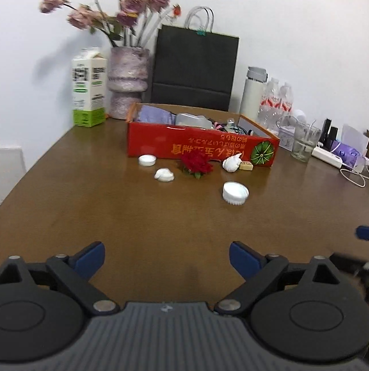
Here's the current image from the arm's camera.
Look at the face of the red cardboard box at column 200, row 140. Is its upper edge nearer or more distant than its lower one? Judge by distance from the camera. nearer
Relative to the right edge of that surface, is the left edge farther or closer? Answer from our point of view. closer
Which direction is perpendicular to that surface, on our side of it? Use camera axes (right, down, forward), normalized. (0.14, 0.56, -0.82)
